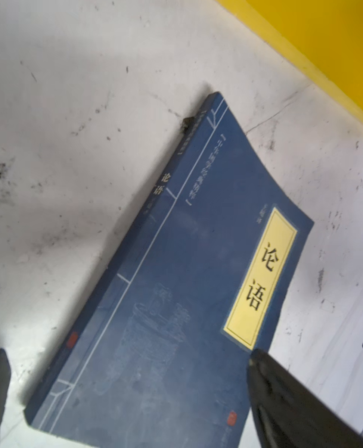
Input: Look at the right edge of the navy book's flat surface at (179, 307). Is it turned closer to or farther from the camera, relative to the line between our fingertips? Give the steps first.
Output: Normal (right, down, forward): x=0.64, y=0.03, z=-0.76
Line between the fingertips: x=0.98, y=0.00, z=0.20
Result: farther from the camera
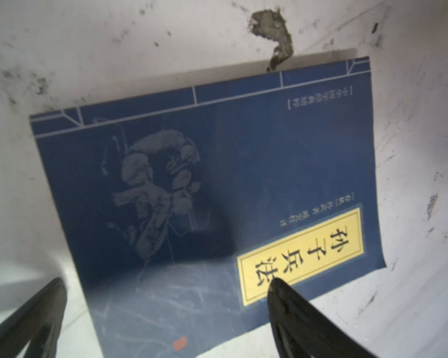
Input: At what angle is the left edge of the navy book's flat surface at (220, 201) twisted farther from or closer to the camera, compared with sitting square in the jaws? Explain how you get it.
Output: Normal (right, down, forward): x=0.51, y=0.17, z=-0.84
Line between the fingertips: x=0.96, y=-0.01, z=0.28
Result: 15° closer to the camera
